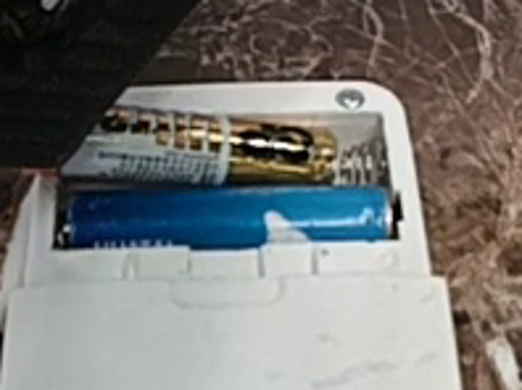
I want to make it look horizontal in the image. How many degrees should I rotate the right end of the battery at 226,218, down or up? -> Turn it down by 2 degrees
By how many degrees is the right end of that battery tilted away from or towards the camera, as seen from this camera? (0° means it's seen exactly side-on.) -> Towards by 2 degrees
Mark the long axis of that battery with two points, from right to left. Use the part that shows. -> 391,215 and 61,224
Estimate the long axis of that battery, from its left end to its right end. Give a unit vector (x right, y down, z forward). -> [1.00, -0.03, 0.00]
